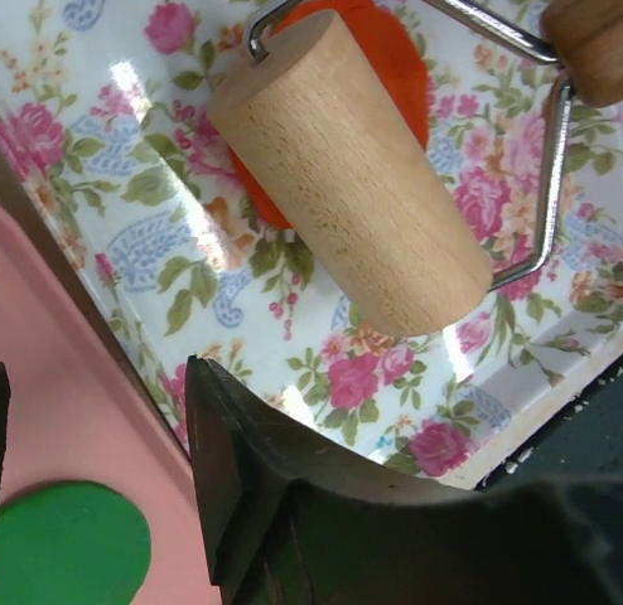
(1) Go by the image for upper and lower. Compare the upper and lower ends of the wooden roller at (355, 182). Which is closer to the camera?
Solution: Upper.
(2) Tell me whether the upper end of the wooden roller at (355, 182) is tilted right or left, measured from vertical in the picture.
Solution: Left.
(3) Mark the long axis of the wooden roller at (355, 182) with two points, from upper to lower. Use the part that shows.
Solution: (263, 43) and (450, 325)
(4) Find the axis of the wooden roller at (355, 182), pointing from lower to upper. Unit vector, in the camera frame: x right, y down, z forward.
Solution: x=-0.50, y=-0.70, z=-0.50
